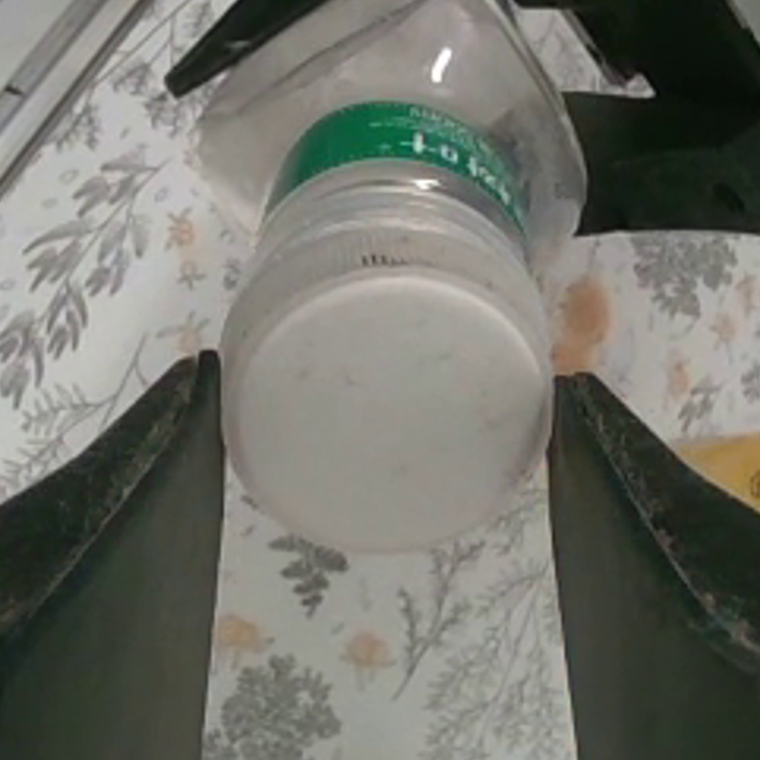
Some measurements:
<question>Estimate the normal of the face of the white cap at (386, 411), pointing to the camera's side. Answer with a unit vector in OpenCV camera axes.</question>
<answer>(0.01, 0.47, -0.88)</answer>
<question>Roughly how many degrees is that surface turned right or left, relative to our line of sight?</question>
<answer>1° right.</answer>
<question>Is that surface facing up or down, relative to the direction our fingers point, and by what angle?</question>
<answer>28° up.</answer>
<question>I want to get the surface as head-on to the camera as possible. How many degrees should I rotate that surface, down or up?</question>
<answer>Turn it 30° up.</answer>
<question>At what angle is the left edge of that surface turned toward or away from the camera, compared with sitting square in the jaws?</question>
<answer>2° toward.</answer>
